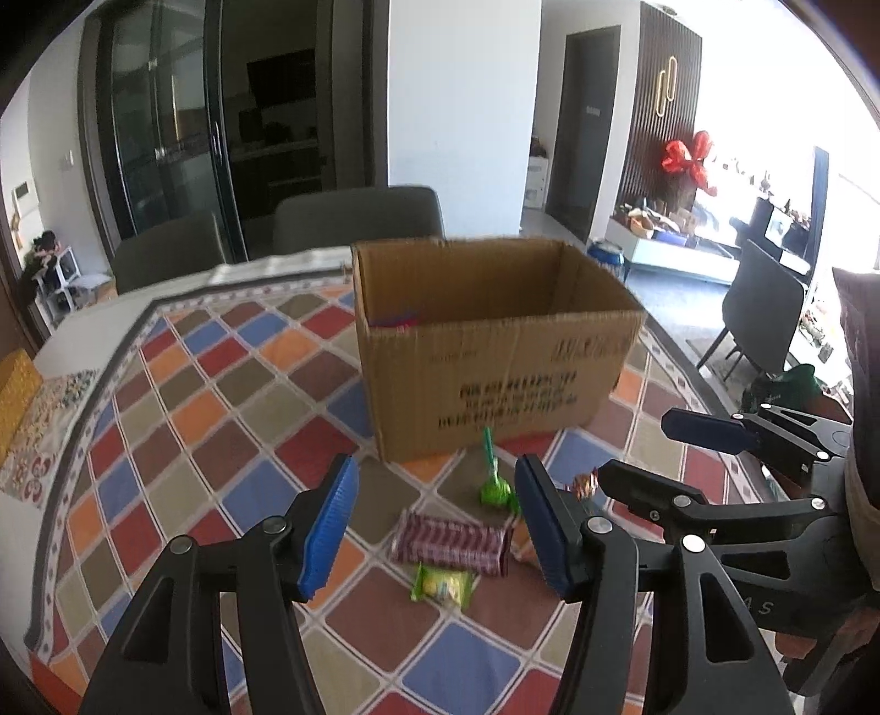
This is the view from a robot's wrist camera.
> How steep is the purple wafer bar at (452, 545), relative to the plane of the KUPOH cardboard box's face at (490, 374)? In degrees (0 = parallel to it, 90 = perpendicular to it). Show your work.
Ends: right (510, 557); left (394, 531)
Axis, left to right (right, down, forward): [0.97, 0.18, -0.17]
Other normal: [0.21, 0.67, -0.72]
Result: 27 deg
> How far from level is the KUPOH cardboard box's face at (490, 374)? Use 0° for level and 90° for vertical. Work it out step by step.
Normal (right, down, forward): [0.21, 0.67, -0.72]
Up: [0.03, -0.74, -0.67]
Result: 90 deg
